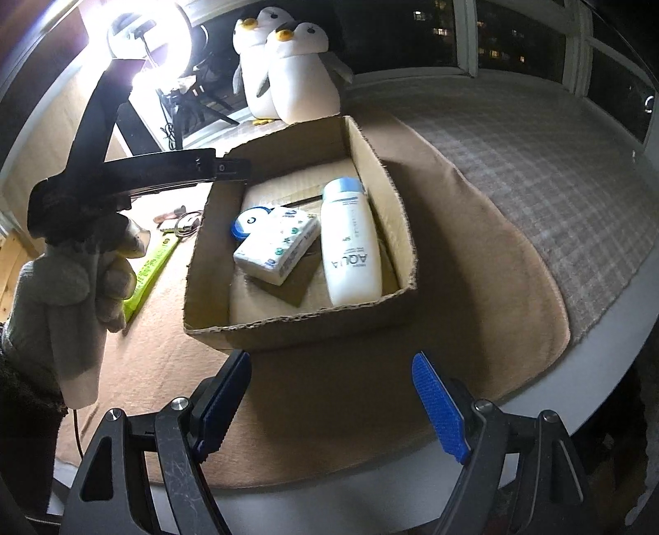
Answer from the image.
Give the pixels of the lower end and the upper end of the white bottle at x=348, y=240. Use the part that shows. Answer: x=354, y=304 and x=341, y=177
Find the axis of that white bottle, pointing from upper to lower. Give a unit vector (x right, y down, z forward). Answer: (0.03, 0.83, -0.56)
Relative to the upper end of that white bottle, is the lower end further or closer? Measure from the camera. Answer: Closer.
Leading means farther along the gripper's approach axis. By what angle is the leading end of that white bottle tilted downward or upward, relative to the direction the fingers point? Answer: 45 degrees upward.
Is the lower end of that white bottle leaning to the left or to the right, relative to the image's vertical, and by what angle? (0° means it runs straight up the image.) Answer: 6 degrees to the right.
